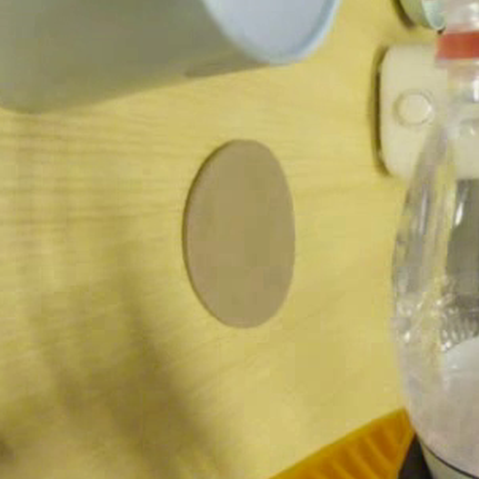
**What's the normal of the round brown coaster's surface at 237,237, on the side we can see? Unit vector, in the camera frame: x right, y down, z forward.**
[0.78, -0.02, -0.62]

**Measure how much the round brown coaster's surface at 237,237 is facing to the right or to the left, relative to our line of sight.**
51 deg to the right

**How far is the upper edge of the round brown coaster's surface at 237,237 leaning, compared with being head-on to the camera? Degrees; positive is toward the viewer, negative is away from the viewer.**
-2

